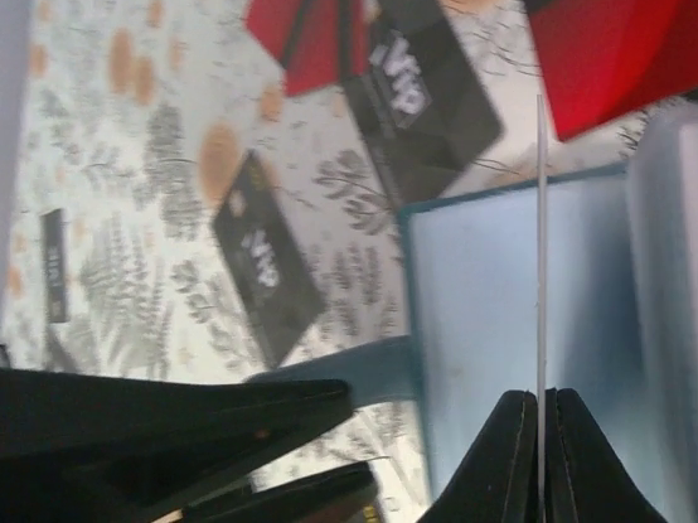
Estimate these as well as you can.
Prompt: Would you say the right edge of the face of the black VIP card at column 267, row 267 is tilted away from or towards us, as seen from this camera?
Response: Towards.

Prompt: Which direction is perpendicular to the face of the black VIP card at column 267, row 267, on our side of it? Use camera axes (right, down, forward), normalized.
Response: x=-0.82, y=0.06, z=-0.58

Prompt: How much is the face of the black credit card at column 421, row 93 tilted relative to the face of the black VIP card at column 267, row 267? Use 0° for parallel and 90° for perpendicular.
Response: 0 degrees.

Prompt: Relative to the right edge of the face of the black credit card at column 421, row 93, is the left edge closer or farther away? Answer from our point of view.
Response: Farther away.

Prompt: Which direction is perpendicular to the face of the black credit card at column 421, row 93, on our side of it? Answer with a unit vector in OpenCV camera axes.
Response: x=-0.82, y=0.06, z=-0.57

